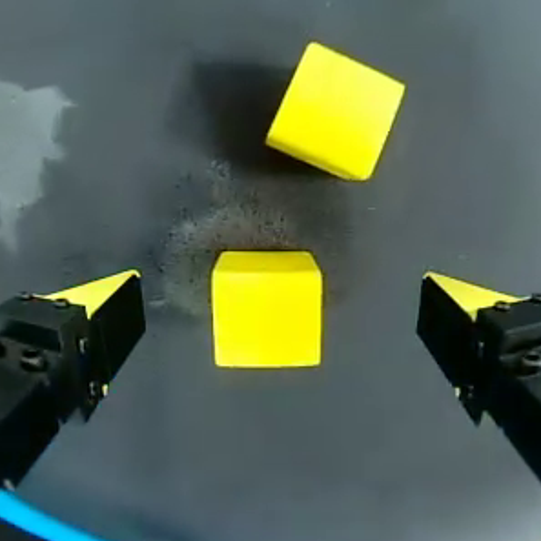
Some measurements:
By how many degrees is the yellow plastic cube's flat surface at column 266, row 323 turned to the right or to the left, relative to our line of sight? Right by 1°.
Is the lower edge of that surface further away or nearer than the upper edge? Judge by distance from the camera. Further away.
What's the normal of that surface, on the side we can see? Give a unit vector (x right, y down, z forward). x=0.02, y=0.22, z=-0.98
